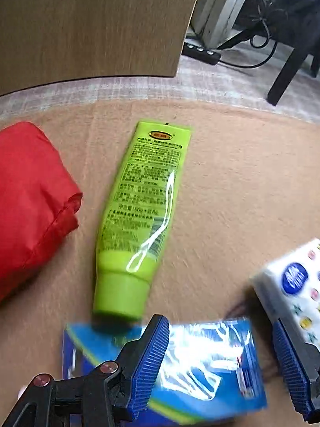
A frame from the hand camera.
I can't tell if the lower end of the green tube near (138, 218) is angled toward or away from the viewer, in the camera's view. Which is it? toward the viewer
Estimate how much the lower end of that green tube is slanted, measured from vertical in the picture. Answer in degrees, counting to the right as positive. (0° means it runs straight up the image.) -13
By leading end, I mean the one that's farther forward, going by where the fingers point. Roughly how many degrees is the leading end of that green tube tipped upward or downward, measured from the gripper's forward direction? upward by 48 degrees
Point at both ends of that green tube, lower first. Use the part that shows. (121, 317) and (166, 121)
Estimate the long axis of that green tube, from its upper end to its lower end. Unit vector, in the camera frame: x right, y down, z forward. (-0.14, 0.80, -0.58)
